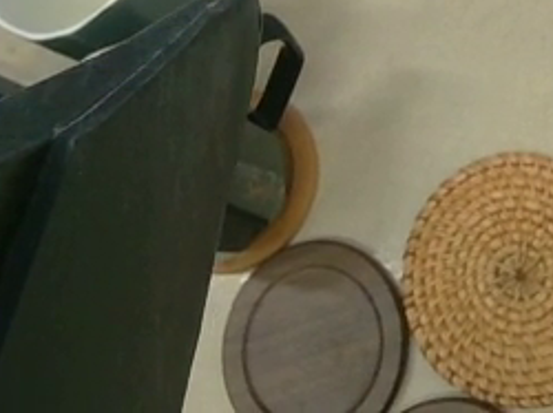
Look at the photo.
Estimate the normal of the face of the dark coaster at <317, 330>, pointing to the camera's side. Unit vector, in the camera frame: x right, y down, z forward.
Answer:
x=-0.41, y=-0.13, z=-0.90
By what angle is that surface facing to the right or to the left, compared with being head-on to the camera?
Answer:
To the left by 22°.
